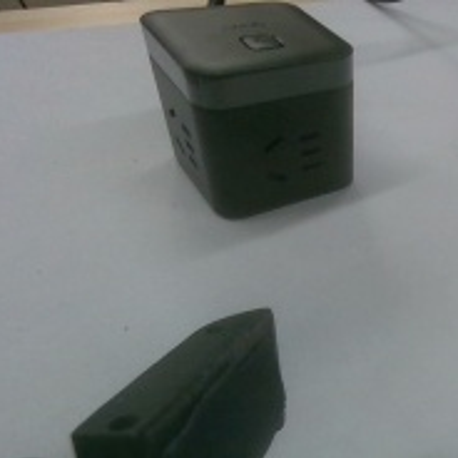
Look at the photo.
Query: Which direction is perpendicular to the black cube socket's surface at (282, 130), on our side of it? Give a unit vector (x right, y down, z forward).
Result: (0.34, 0.54, -0.77)
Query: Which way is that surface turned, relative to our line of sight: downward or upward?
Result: downward
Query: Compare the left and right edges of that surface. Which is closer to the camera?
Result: the left edge
